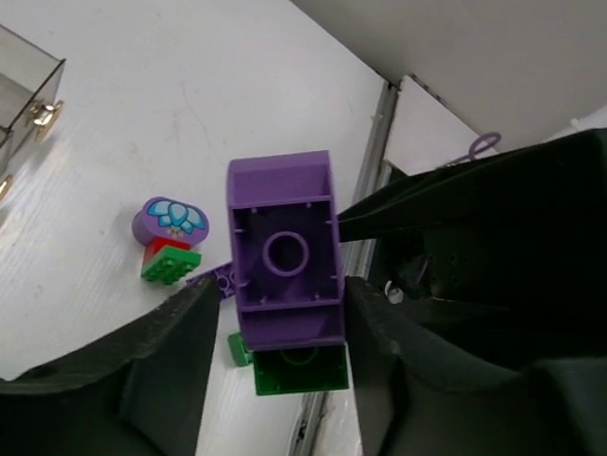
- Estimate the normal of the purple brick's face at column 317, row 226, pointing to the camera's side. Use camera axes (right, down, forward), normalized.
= (-0.03, 0.00, -1.00)
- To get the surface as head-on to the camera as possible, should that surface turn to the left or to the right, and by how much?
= 0°
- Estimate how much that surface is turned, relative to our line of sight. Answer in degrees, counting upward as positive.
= 0
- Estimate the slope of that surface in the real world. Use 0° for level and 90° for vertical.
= 42°
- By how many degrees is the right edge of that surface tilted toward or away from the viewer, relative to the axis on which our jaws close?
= 3° toward the viewer
